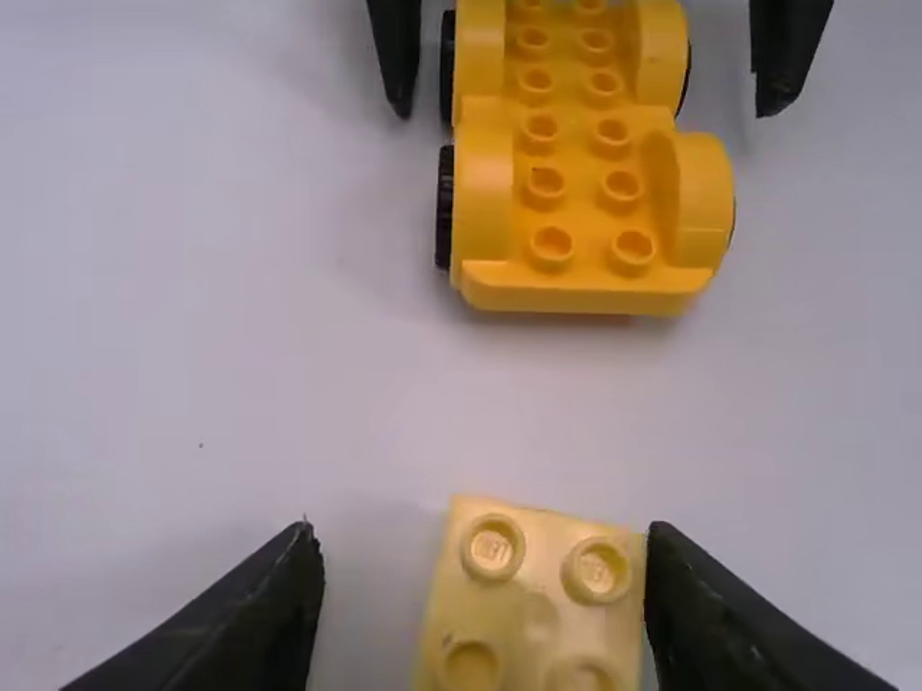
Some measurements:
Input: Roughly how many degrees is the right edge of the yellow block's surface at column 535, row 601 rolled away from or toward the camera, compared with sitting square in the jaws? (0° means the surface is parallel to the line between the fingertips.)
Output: Away from the camera by 2°.
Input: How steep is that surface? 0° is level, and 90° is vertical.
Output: 3°.
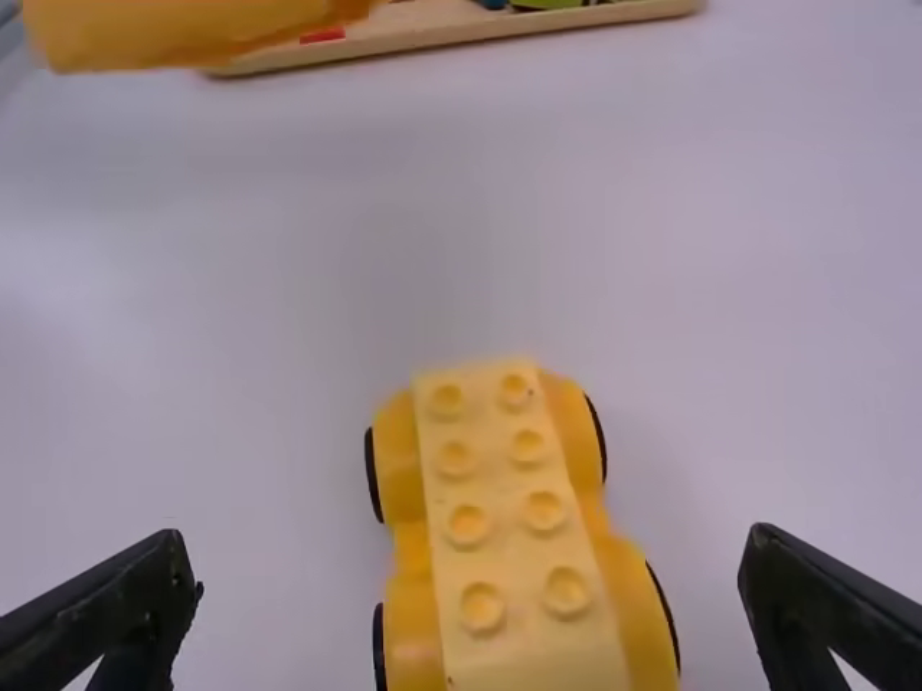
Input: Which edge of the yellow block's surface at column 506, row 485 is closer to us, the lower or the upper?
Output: The lower edge.
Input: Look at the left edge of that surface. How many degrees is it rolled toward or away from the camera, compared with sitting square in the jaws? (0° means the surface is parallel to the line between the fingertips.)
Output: Away from the camera by 1°.
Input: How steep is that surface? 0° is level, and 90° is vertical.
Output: 2°.
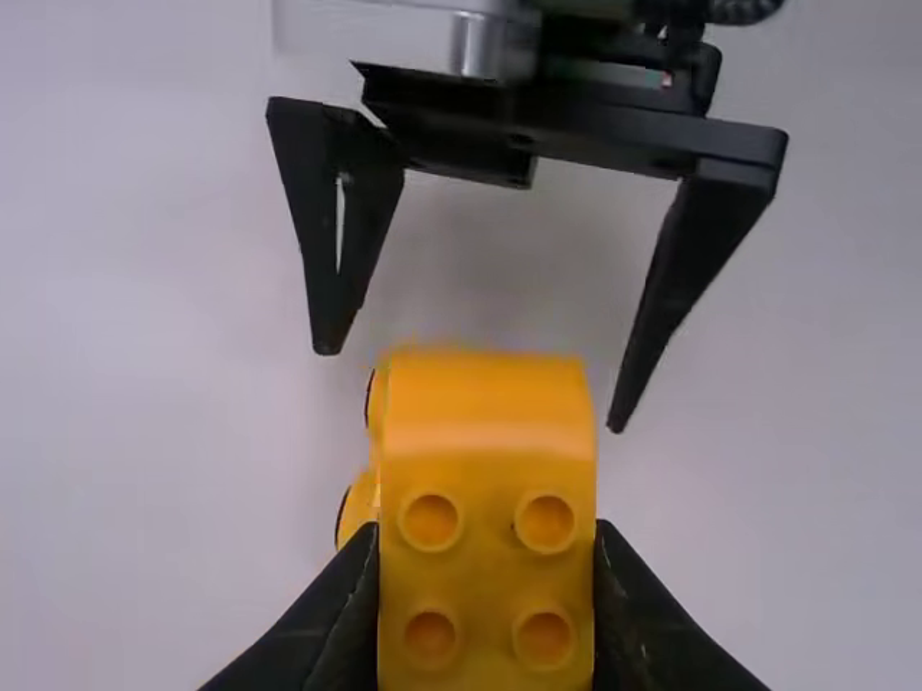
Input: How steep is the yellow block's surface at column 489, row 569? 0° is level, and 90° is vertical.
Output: 16°.
